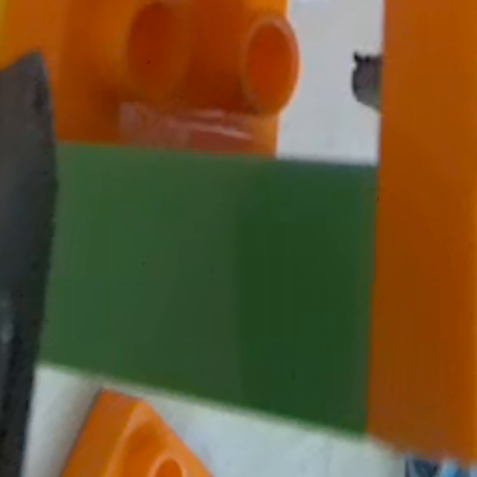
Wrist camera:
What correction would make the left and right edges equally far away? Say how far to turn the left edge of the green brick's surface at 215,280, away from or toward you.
turn it toward me by 41 deg
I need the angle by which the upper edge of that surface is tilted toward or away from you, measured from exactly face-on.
toward by 4 deg
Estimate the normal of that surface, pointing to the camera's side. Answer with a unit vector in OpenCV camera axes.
[-0.64, 0.04, -0.77]
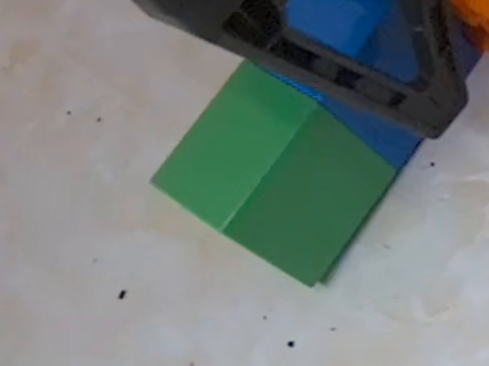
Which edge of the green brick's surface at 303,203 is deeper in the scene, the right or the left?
right
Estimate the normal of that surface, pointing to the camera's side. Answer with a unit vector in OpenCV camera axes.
[0.37, 0.39, -0.84]
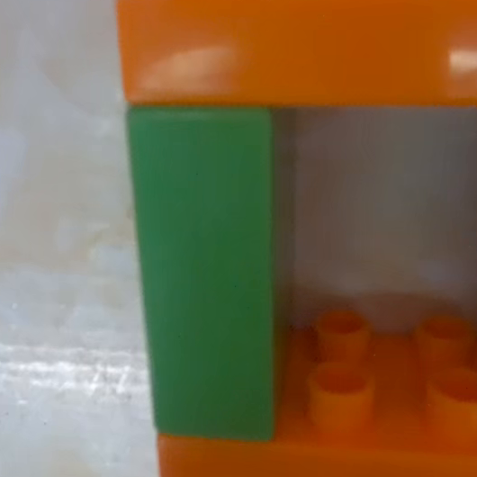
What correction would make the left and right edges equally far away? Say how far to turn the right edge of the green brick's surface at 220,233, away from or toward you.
turn it away from me by 5 deg
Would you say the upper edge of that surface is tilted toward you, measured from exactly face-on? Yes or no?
yes
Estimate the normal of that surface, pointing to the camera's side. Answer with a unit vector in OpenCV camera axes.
[-0.06, 0.34, -0.94]
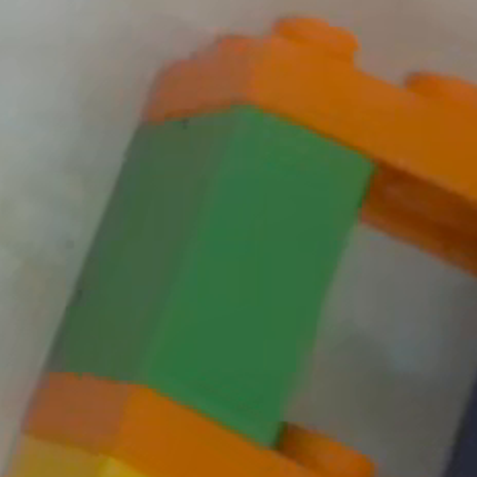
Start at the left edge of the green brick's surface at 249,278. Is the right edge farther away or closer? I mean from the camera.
farther away
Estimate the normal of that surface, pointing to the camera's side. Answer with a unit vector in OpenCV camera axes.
[0.38, -0.08, -0.92]
